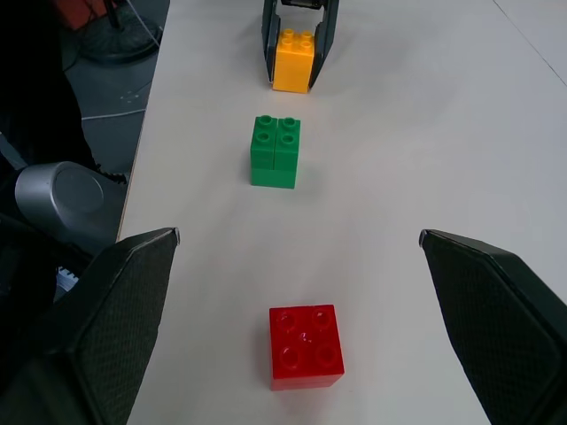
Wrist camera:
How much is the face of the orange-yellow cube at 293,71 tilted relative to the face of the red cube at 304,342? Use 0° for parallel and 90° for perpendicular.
82°

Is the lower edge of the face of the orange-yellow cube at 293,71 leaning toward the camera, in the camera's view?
No

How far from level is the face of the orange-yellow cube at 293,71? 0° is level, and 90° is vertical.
88°

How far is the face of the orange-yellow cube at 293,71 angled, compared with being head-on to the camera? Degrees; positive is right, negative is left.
-6

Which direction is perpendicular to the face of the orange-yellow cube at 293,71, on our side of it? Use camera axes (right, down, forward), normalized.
x=-0.11, y=0.79, z=-0.61

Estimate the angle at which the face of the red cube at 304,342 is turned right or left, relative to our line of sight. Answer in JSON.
{"direction": "right", "degrees": 5}

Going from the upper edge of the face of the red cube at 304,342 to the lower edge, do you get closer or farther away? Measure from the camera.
Closer

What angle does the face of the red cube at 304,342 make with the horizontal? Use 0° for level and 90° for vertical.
6°

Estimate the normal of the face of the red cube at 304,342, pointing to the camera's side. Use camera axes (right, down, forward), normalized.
x=0.04, y=-0.49, z=-0.87

